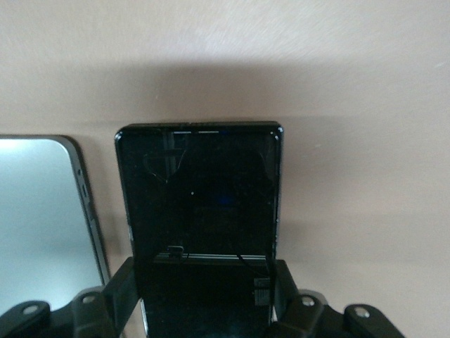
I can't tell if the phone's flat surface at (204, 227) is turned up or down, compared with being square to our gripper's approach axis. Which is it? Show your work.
Normal (right, down, forward): x=-0.04, y=0.31, z=-0.95
Fingers: x=0.00, y=-0.11, z=0.99
Result: Down.
